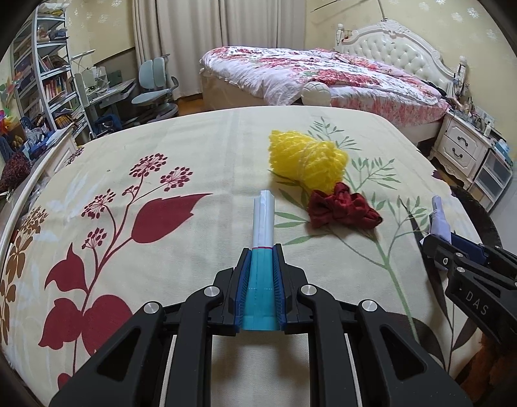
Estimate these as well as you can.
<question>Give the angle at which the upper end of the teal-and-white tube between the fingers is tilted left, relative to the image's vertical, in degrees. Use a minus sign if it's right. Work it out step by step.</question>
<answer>Ends: upper (264, 190); lower (257, 330)
Result: -3</answer>
